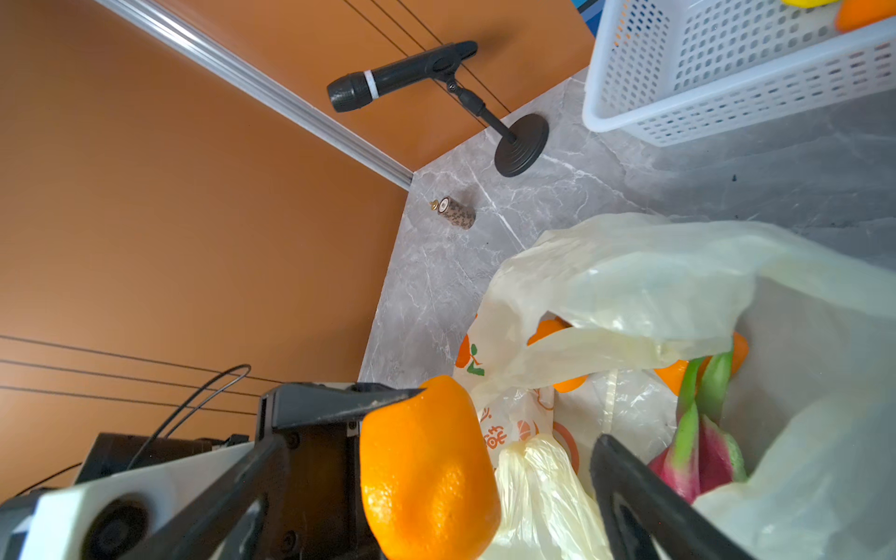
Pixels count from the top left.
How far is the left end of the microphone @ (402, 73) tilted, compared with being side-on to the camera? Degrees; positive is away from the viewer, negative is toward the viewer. -7
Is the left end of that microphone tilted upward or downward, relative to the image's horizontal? Down
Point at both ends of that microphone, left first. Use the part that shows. (330, 99) and (477, 47)
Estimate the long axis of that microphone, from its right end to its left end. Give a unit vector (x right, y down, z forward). [-0.94, 0.34, -0.07]
